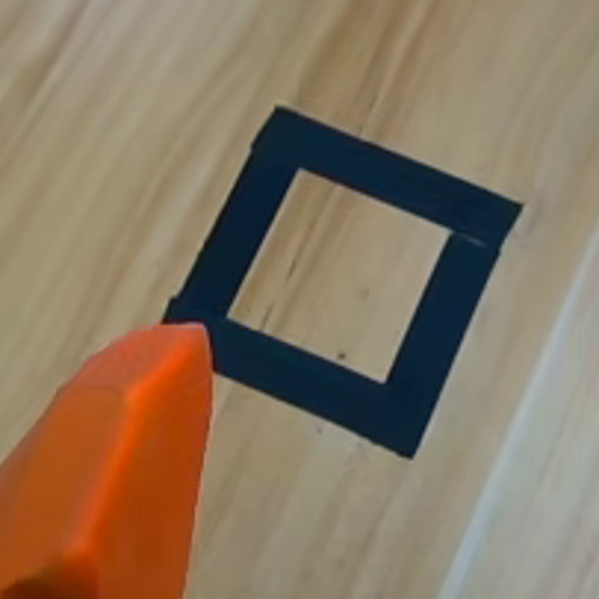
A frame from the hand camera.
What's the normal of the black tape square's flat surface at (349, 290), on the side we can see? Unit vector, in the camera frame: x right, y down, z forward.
[-0.17, -0.28, -0.95]
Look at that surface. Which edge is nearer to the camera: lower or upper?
lower
